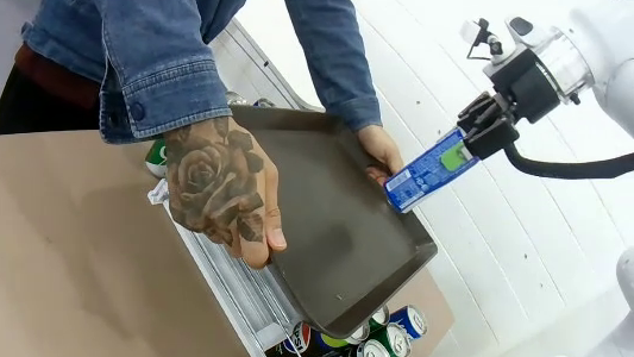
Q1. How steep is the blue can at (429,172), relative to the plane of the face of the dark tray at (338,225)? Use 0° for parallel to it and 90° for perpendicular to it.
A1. 89°

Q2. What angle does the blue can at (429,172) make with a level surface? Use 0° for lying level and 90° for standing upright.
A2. 89°

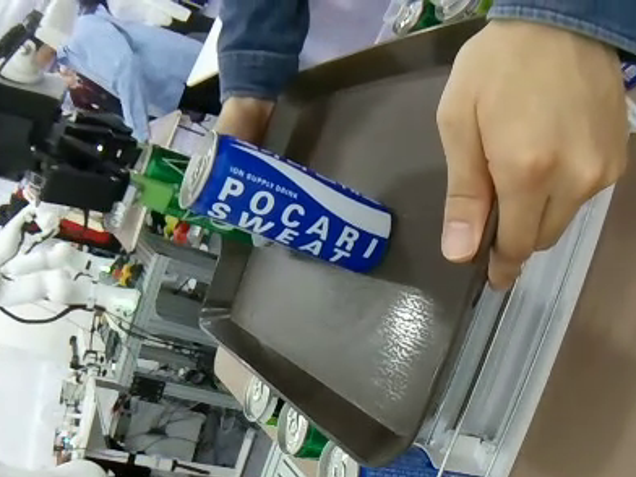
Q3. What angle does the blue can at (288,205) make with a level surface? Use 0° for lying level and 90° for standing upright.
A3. 87°

